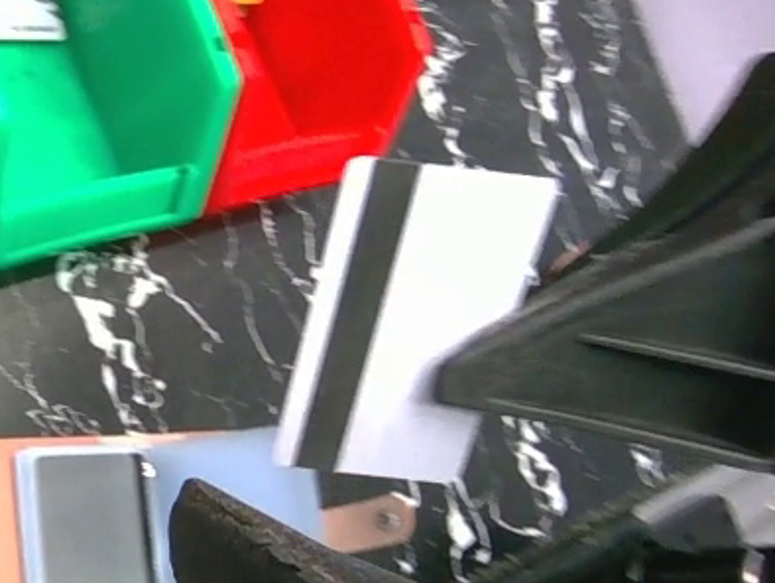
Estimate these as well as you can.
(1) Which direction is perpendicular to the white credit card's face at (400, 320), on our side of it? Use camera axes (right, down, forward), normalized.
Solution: x=0.42, y=0.22, z=-0.88
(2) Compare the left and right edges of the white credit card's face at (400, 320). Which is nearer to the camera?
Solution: the left edge
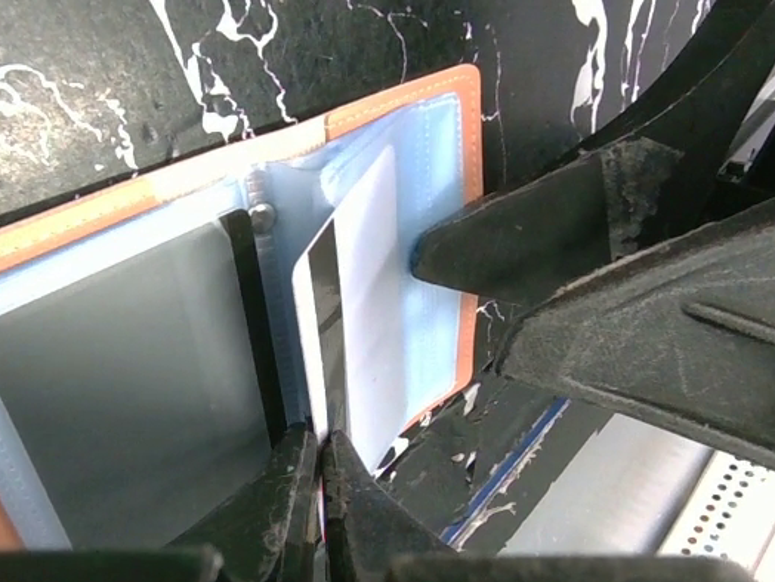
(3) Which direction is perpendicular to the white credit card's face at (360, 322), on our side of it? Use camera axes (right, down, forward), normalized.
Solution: x=0.91, y=0.18, z=-0.38
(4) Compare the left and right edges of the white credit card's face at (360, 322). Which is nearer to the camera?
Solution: the left edge
